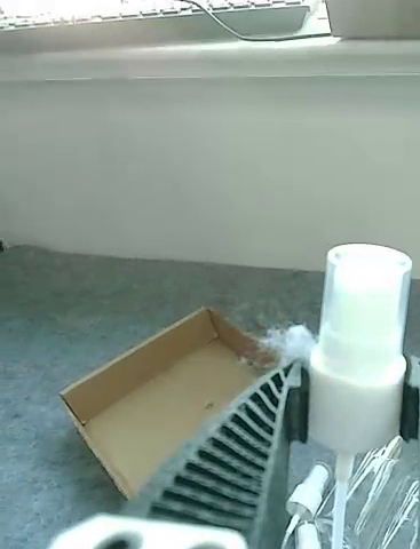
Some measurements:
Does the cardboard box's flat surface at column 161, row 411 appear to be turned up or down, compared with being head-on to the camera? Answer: up
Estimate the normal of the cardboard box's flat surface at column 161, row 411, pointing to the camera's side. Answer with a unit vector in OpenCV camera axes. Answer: [-0.27, -0.78, -0.56]
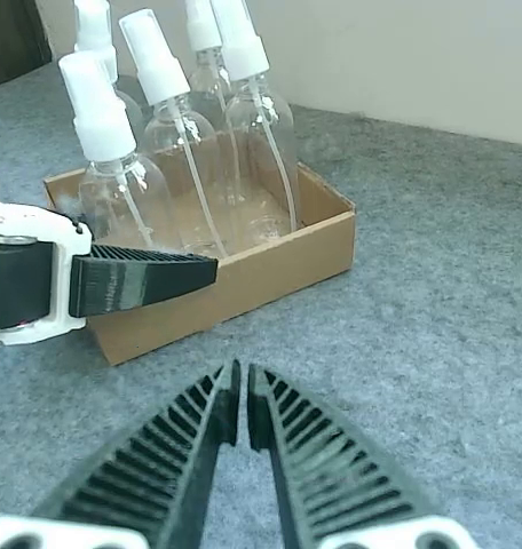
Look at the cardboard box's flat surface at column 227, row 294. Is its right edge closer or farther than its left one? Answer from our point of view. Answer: farther
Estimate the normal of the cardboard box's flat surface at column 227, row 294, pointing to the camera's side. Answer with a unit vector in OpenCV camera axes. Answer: [0.43, 0.59, -0.69]
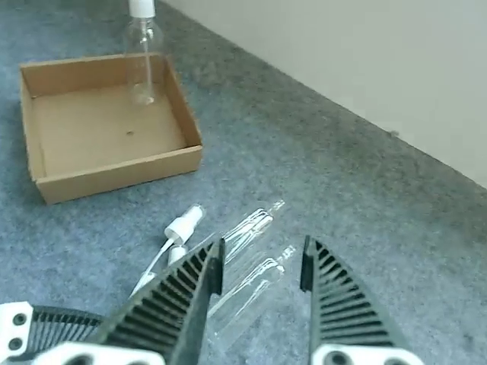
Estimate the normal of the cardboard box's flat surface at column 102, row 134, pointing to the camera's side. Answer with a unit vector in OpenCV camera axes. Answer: [0.20, -0.52, -0.83]
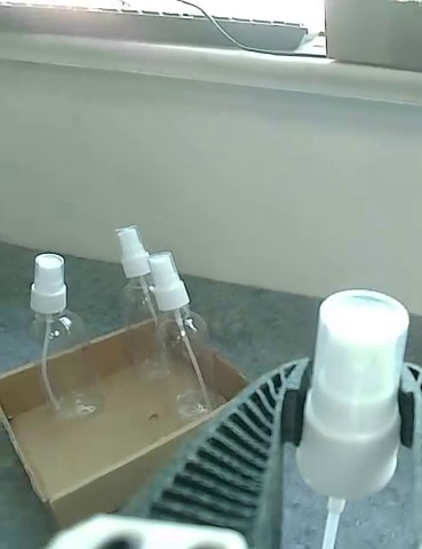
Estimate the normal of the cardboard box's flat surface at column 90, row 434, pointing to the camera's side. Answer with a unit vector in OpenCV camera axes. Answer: [-0.10, -0.86, -0.50]
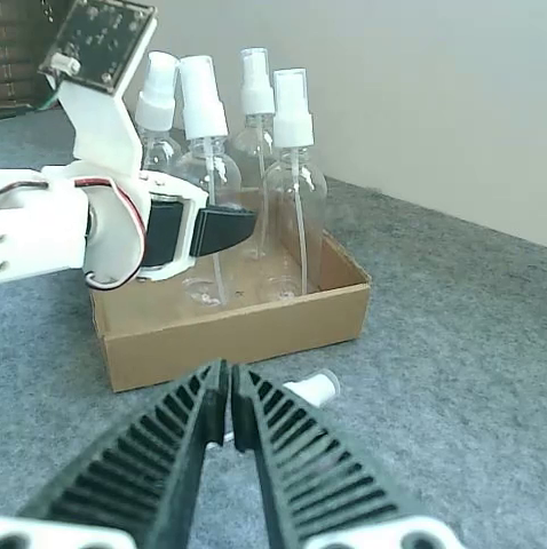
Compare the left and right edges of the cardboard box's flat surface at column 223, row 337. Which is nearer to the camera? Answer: left
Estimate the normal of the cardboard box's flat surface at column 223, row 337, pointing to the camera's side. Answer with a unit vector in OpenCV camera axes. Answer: [0.36, 0.57, -0.74]
